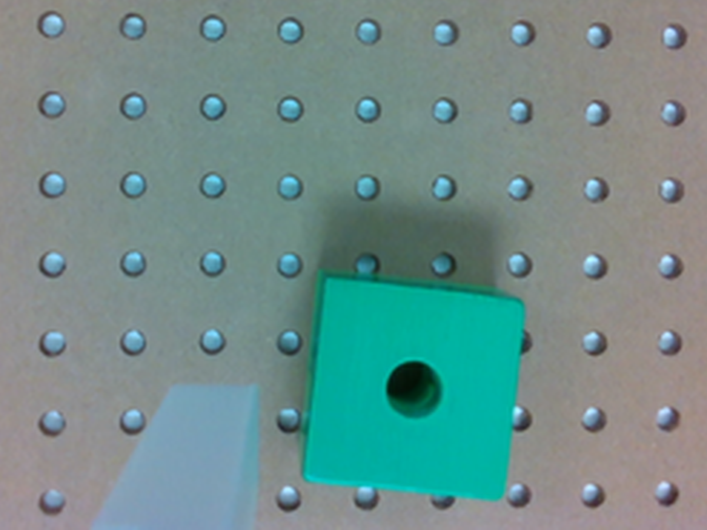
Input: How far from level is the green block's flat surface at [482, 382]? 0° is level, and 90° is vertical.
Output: 0°
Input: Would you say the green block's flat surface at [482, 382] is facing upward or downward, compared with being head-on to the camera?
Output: down
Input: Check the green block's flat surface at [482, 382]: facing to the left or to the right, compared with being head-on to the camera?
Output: right
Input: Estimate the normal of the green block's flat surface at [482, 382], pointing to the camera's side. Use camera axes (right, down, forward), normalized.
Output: x=0.12, y=0.11, z=-0.99
